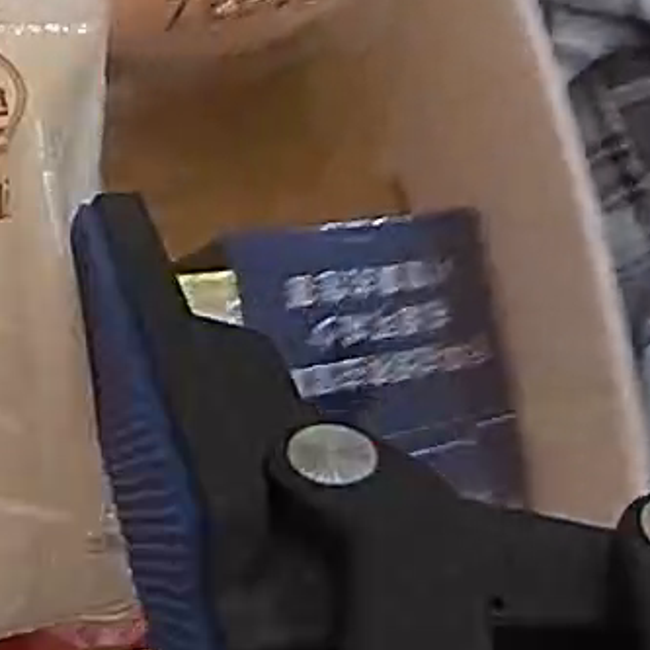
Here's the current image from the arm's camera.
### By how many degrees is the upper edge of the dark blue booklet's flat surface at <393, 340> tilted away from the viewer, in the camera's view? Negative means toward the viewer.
15

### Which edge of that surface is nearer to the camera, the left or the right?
Left.

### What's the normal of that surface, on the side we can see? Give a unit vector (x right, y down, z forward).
(0.56, -0.22, -0.80)

